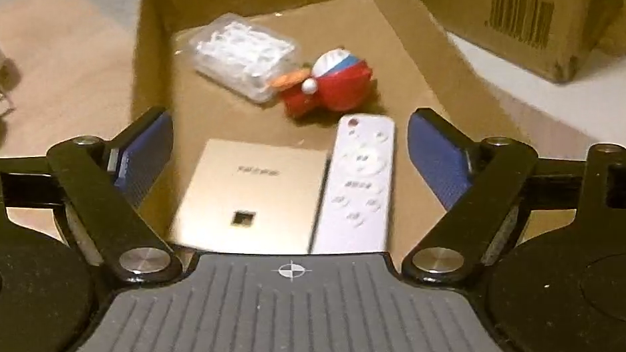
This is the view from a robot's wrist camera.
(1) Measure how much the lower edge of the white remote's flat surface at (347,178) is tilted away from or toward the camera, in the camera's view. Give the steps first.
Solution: Normal (right, down, forward): (-0.10, -0.65, -0.75)
Result: 40 deg toward
